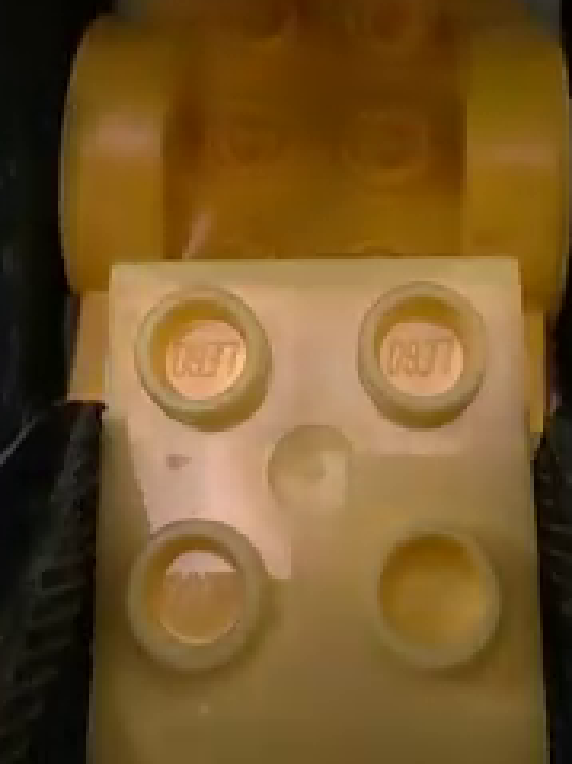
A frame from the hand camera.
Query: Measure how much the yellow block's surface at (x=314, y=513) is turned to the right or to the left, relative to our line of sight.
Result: 0 degrees.
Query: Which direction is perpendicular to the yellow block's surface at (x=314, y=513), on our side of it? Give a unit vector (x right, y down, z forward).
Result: x=-0.02, y=-0.14, z=-0.99
